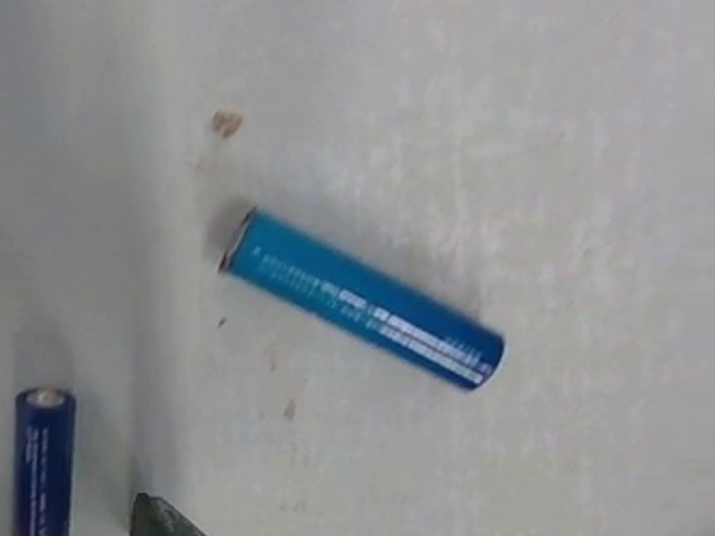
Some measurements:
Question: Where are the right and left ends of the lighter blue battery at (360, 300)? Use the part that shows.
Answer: (496, 371) and (233, 234)

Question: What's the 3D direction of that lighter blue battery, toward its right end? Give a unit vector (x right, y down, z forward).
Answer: x=0.84, y=0.47, z=0.27

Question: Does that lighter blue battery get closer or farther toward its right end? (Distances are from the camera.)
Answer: Farther

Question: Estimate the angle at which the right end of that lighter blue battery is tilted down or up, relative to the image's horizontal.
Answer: 27° down

